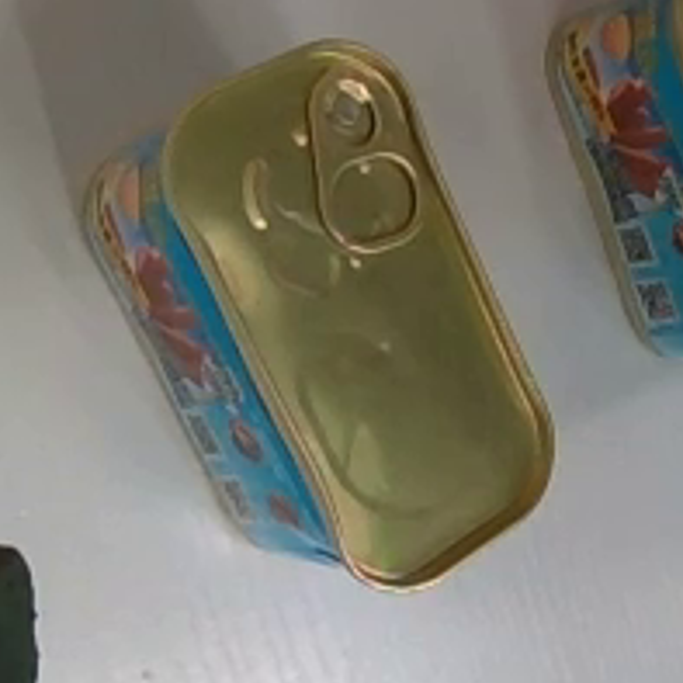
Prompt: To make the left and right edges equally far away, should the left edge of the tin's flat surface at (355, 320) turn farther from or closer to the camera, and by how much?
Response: Turn it farther from the camera by 29°.

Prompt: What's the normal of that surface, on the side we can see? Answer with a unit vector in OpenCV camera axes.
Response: [0.47, -0.05, -0.88]

